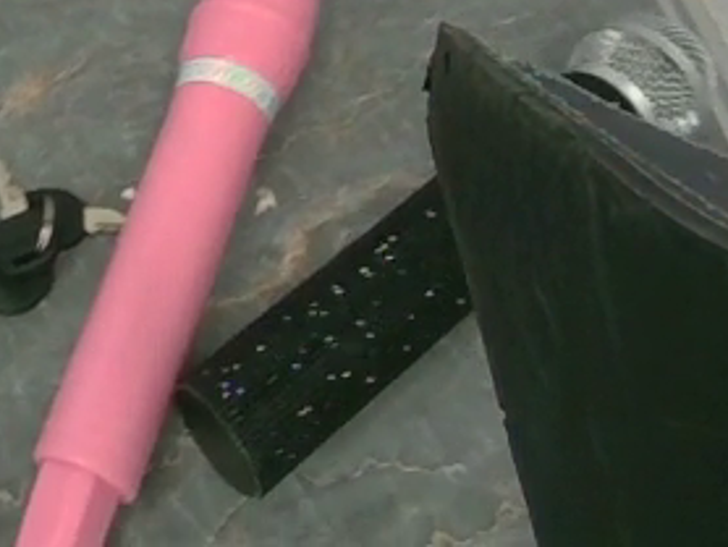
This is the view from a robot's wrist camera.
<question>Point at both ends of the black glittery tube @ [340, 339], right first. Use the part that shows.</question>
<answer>[472, 223] and [205, 456]</answer>
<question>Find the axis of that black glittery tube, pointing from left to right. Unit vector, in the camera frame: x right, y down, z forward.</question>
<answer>x=0.68, y=-0.58, z=0.45</answer>
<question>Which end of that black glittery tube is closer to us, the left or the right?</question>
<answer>Left.</answer>
